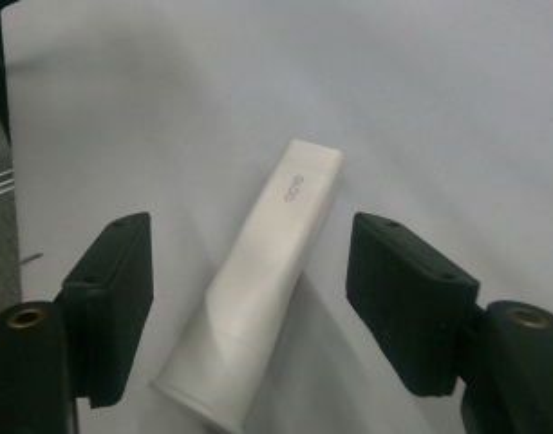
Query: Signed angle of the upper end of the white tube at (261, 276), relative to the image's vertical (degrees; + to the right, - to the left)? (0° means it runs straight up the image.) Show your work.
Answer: Ends: upper (321, 144); lower (196, 416)
Result: 25
